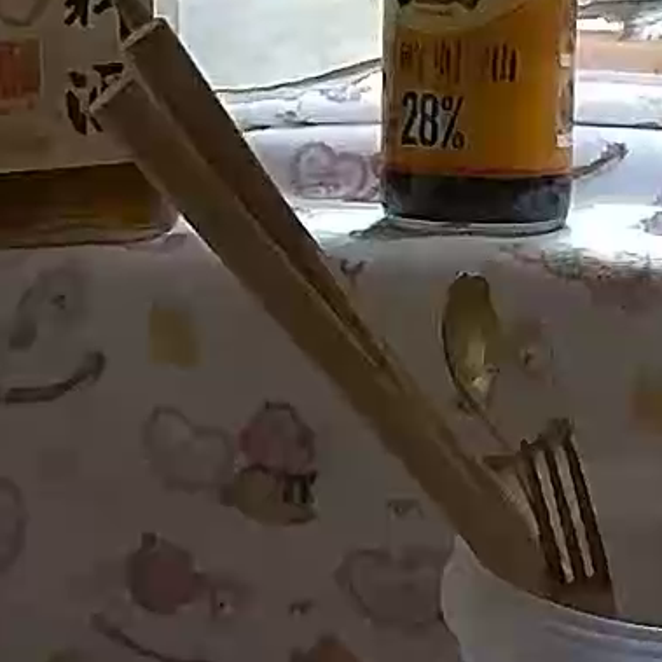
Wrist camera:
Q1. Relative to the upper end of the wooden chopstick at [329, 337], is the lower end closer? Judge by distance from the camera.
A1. no

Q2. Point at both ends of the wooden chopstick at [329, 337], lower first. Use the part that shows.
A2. [549, 588] and [113, 86]

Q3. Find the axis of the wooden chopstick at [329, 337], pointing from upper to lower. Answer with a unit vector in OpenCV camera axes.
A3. x=0.58, y=0.67, z=0.46

